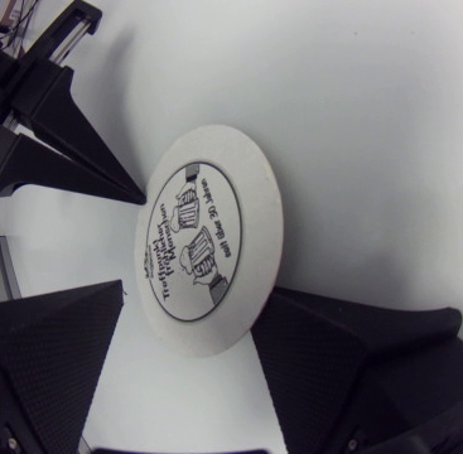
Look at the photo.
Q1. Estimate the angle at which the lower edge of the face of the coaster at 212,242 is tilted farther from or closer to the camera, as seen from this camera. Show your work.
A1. Normal (right, down, forward): x=-0.67, y=-0.11, z=-0.74
Result: 6° closer to the camera.

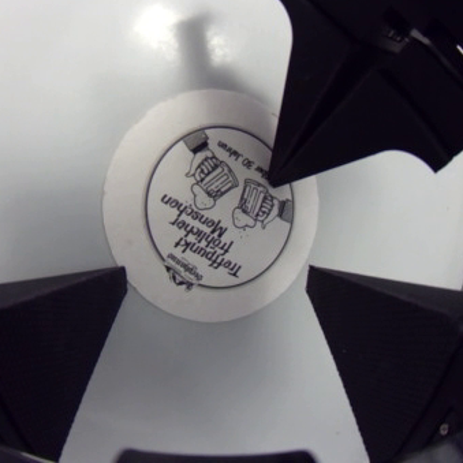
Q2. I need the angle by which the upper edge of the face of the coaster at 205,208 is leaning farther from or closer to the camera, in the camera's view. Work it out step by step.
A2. Normal (right, down, forward): x=0.42, y=0.08, z=-0.90
Result: 1° closer to the camera.

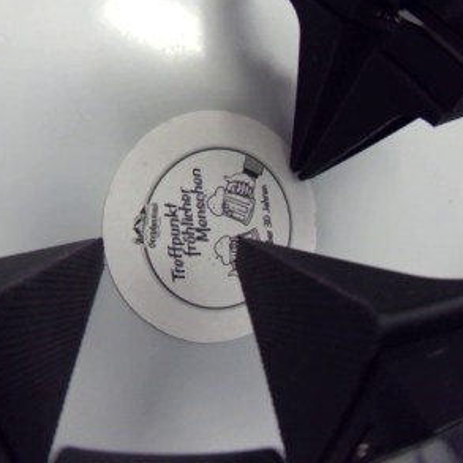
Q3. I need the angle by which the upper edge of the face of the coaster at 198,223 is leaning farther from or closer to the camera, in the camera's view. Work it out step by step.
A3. Normal (right, down, forward): x=0.44, y=0.04, z=-0.90
Result: 1° closer to the camera.

